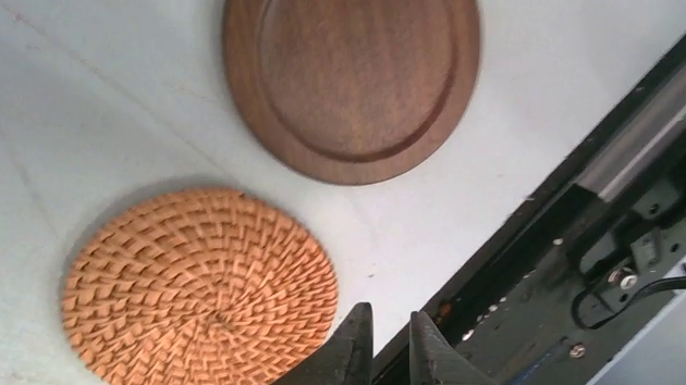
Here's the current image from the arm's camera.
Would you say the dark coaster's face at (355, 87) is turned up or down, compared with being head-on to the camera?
Down.
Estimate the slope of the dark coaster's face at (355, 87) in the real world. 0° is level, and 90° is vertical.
1°.
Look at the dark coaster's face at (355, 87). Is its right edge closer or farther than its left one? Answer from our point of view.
Farther.
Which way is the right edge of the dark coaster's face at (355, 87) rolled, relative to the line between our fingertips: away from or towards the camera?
Away.
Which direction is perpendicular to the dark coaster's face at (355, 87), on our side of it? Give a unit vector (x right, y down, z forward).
(0.27, 0.36, -0.89)
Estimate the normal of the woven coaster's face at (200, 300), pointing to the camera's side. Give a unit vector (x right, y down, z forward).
(0.29, 0.37, -0.88)
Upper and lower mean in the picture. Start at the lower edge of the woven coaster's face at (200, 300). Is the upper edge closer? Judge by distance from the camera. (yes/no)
Yes.
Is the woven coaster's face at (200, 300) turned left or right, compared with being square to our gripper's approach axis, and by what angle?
Right by 23°.
